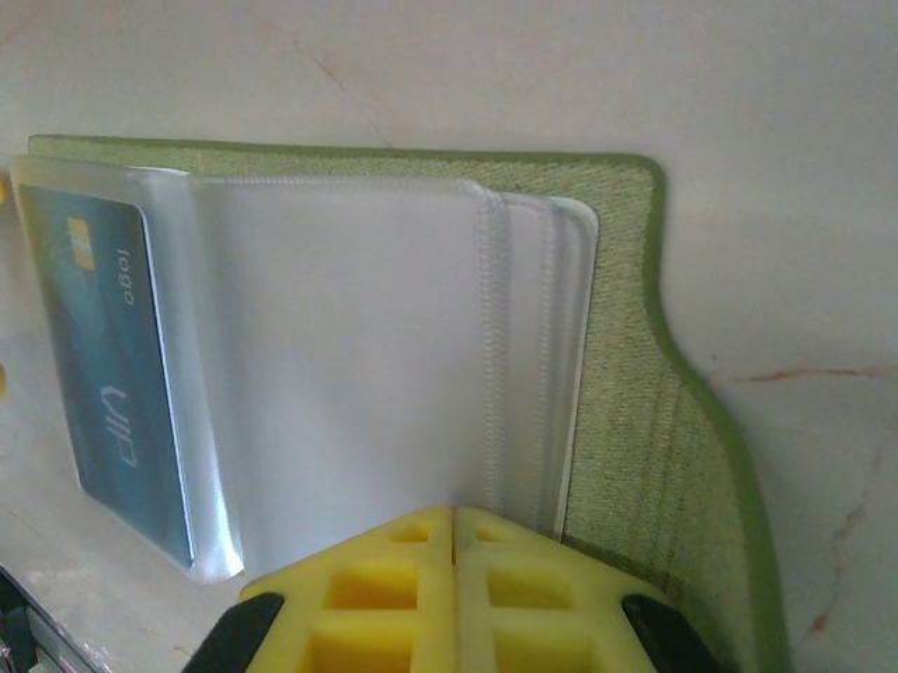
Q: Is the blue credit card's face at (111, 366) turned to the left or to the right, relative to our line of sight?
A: left
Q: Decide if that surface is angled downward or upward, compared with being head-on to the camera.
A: down
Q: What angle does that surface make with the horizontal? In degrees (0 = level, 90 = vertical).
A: 1 degree
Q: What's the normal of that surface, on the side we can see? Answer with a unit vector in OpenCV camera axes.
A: x=-0.54, y=0.26, z=-0.80
